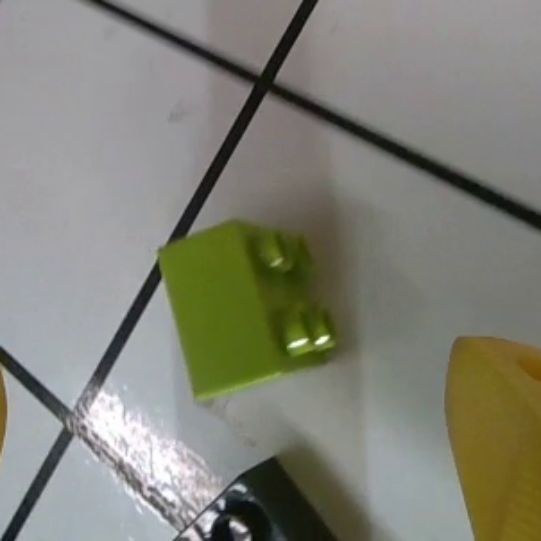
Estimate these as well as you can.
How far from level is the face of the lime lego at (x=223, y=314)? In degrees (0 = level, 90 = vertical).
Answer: 1 degree.
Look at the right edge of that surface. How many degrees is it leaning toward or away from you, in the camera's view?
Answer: 23 degrees toward me.
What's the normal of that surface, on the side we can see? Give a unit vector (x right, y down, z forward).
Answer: [-0.33, -0.06, -0.94]
